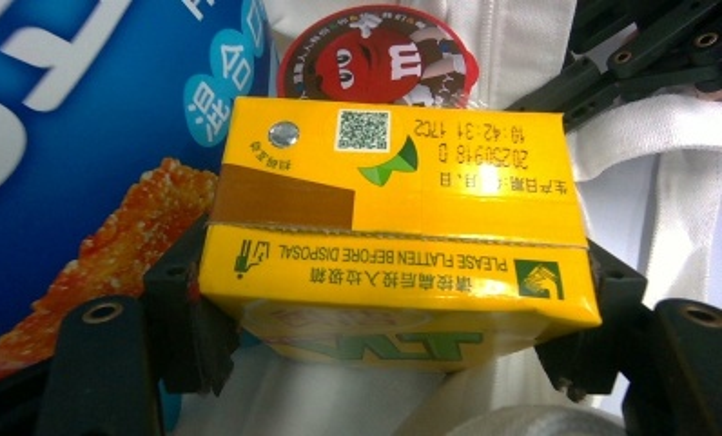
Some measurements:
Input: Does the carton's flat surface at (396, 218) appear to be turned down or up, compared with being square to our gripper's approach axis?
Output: Up
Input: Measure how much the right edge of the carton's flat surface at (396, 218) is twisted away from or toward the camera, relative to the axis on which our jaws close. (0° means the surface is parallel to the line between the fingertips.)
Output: Toward the camera by 2°
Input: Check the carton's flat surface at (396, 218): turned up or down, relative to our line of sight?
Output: Up
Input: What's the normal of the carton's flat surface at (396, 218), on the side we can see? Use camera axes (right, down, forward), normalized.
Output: (0.03, -0.36, -0.93)
